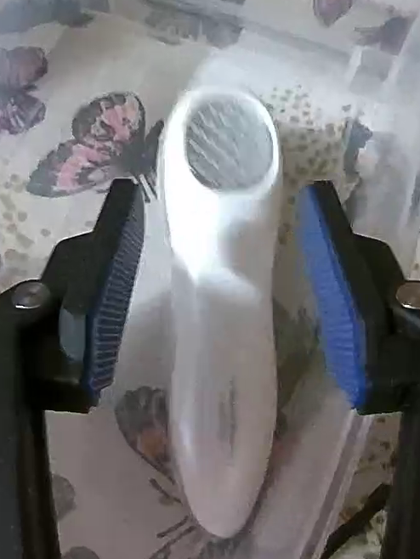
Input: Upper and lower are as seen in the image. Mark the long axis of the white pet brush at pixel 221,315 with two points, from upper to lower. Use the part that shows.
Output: 220,86 and 222,539
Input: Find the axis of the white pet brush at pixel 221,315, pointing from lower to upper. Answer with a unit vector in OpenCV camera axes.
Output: (0.00, -1.00, 0.08)
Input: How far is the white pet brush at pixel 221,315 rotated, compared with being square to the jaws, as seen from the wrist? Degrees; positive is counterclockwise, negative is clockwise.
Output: 0
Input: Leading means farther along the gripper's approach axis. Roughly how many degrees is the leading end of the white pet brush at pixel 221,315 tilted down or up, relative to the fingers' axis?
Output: 48 degrees up
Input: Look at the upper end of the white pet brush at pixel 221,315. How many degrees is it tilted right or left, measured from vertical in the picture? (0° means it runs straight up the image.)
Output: 0 degrees
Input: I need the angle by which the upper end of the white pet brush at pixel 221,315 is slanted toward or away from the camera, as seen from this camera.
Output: 1 degree away
